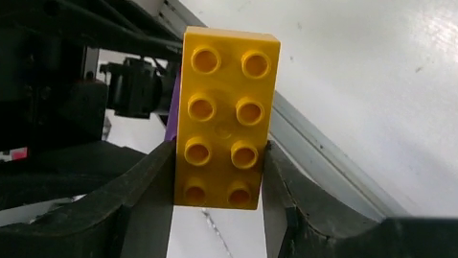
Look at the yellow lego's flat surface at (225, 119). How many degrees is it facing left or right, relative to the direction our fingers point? 2° left
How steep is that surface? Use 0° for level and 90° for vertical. 55°
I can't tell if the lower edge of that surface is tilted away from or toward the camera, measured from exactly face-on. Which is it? away
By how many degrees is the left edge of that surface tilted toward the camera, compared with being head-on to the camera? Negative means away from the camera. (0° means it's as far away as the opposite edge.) -3
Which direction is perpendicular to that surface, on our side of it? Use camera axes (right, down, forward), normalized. (-0.05, 0.32, -0.94)
